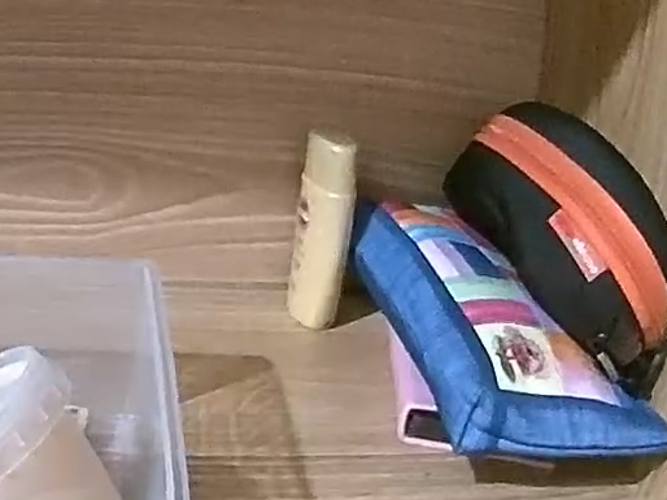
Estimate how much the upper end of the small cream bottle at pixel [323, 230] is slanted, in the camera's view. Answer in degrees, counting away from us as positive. -21
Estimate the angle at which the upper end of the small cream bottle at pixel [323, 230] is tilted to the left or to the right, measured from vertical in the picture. 5 deg right
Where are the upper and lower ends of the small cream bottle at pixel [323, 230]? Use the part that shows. [330, 132] and [311, 328]
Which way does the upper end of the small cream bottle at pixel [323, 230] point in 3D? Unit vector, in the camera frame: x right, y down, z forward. (0.12, -0.92, -0.38)
